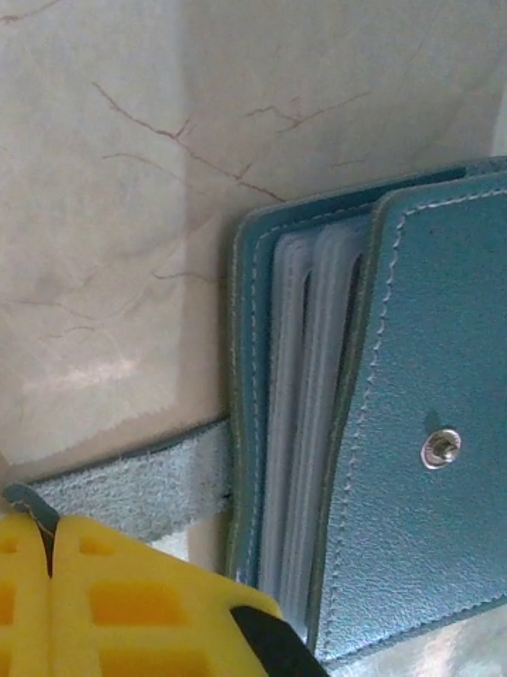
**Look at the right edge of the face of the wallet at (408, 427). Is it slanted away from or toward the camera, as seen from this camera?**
away from the camera

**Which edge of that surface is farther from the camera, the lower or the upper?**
the lower edge

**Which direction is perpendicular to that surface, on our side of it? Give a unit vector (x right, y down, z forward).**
[0.61, 0.35, -0.72]

